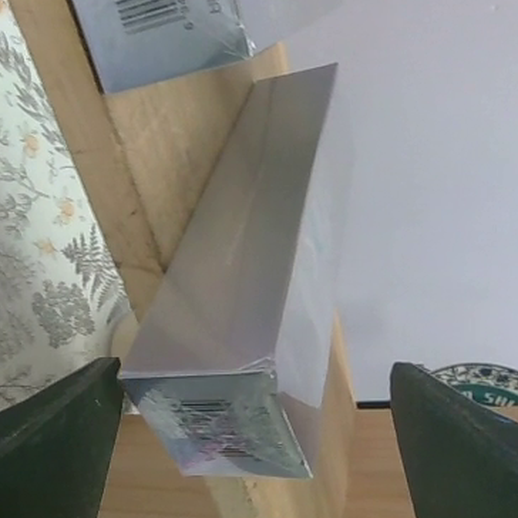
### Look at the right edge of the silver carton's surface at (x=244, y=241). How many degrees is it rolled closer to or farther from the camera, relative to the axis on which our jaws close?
Closer by 17°

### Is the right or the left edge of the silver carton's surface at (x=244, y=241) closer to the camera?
Right

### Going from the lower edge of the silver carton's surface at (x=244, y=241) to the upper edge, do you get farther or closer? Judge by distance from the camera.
Farther

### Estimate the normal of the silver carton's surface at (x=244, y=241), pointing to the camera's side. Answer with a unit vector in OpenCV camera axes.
[-0.30, -0.76, -0.57]

